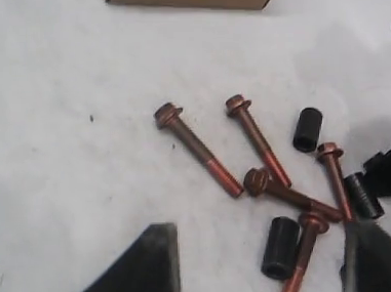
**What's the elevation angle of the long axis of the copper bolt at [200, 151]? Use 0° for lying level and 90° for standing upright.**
2 deg

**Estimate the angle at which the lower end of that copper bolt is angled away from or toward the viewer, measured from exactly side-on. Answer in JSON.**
{"direction": "toward", "degrees": 5}

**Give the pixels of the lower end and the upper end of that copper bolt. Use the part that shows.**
[240, 194] and [159, 108]

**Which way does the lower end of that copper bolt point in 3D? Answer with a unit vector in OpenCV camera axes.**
x=0.67, y=0.73, z=-0.11

